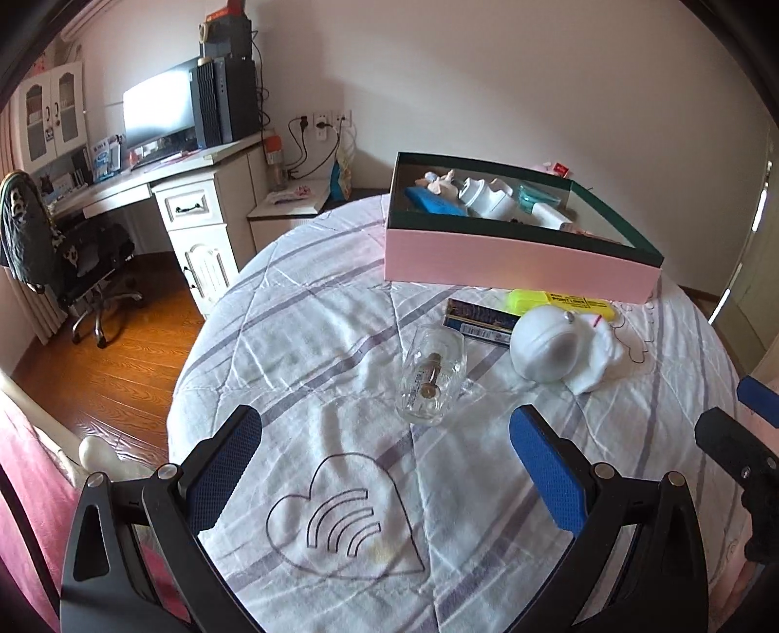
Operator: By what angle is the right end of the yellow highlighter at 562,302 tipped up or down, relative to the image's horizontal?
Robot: 7 degrees down
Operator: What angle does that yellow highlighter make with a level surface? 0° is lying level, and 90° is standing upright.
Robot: 0 degrees
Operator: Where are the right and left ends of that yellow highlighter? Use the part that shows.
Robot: 616,309 and 506,296
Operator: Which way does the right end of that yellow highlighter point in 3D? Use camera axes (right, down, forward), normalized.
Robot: x=1.00, y=0.07, z=-0.02
